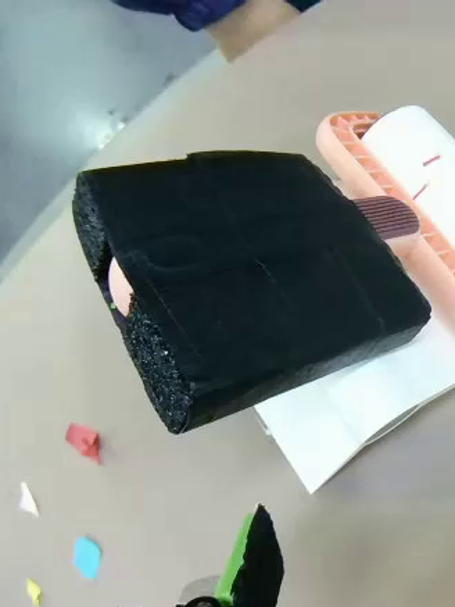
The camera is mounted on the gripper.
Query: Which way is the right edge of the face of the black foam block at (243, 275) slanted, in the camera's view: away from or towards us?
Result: away from us
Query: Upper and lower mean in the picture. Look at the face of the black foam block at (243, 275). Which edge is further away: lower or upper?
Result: the upper edge
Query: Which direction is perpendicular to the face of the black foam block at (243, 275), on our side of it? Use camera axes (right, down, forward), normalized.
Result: x=0.28, y=-0.54, z=-0.80
